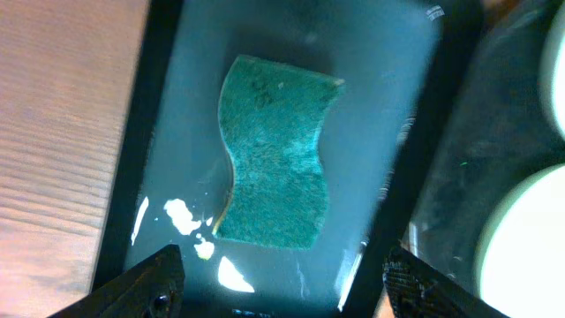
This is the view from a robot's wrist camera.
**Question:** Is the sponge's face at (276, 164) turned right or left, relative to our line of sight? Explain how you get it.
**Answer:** Normal (right, down, forward): (0.17, 0.22, -0.96)
Result: right

